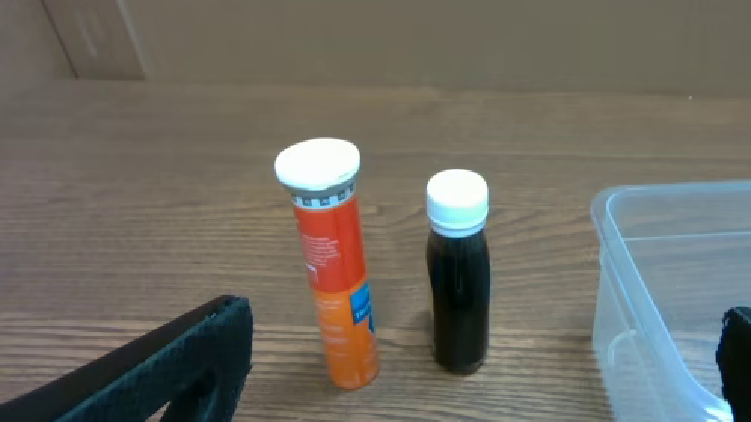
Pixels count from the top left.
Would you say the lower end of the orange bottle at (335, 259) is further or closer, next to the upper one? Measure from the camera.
further

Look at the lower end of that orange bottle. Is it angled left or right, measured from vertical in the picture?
right

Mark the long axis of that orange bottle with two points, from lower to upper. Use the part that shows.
(355, 388) and (317, 138)

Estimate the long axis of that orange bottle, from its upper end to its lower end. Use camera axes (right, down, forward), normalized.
(0.08, 0.79, 0.61)

